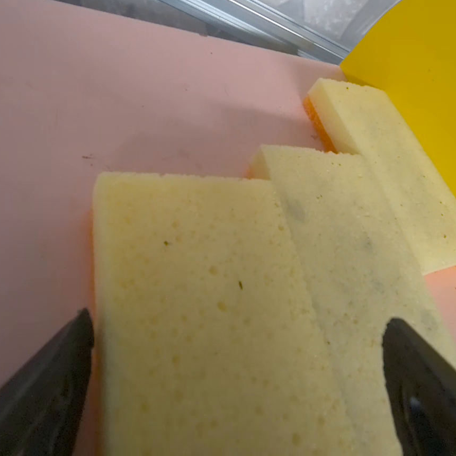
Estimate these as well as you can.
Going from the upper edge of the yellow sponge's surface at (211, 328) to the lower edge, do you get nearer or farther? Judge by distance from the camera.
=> Nearer
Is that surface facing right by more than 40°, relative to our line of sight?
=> Nope
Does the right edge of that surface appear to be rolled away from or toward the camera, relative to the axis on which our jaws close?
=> Away from the camera
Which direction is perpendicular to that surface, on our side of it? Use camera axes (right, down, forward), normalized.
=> x=0.41, y=-0.44, z=-0.80
